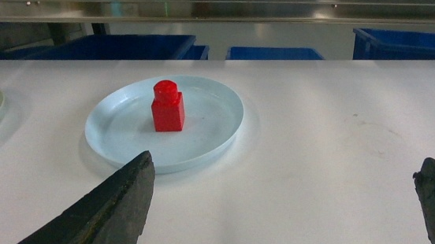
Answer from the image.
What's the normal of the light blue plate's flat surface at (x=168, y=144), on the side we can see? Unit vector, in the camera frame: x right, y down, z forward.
(-0.03, -0.78, -0.63)

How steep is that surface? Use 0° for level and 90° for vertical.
2°

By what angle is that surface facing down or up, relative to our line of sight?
up by 48°

